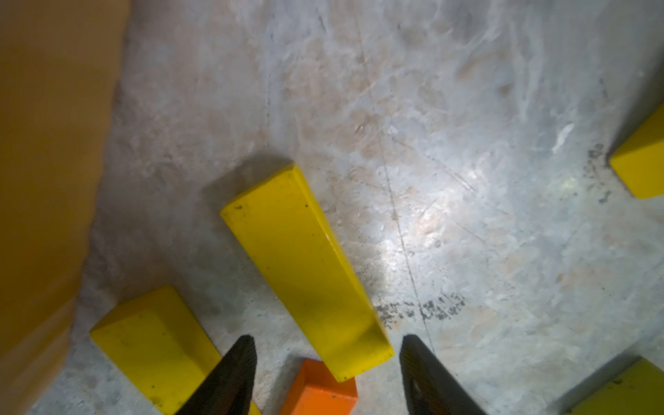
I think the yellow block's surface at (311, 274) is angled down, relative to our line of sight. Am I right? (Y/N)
Y

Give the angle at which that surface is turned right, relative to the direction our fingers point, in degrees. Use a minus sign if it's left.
4

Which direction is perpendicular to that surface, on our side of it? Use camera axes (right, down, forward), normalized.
(0.09, 0.32, -0.94)

